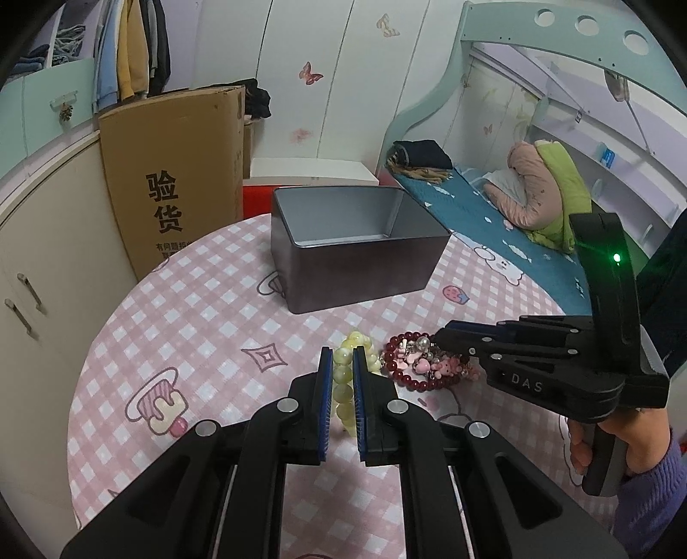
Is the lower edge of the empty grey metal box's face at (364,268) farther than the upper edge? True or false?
true
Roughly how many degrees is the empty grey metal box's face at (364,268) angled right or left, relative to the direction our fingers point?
25° right
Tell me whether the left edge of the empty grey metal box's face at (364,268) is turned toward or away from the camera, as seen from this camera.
toward
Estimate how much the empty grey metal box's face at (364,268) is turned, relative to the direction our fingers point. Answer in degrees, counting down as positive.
34
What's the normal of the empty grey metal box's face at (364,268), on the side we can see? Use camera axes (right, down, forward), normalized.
[0.36, 0.68, -0.63]
